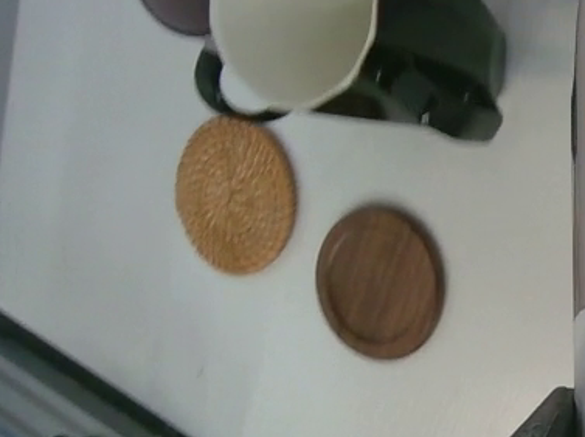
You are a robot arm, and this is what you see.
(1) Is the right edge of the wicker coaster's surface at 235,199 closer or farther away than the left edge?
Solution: closer
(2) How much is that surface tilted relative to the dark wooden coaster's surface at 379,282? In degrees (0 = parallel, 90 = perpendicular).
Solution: 1 degree
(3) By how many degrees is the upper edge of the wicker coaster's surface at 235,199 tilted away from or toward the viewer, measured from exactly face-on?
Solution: away from the viewer by 3 degrees
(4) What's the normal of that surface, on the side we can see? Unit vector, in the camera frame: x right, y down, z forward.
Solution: (-0.74, -0.02, -0.67)
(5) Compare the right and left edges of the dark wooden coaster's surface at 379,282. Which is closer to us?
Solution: the right edge
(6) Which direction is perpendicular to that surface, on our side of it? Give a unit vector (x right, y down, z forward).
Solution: (-0.74, 0.00, -0.67)
